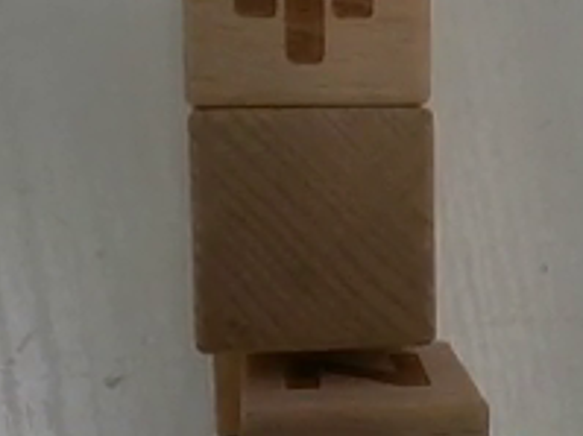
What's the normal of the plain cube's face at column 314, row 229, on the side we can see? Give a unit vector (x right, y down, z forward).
[0.05, 0.05, -1.00]
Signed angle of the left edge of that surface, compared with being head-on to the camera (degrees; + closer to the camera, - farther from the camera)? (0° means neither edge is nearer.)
4
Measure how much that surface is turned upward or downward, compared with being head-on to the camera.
Down by 4 degrees
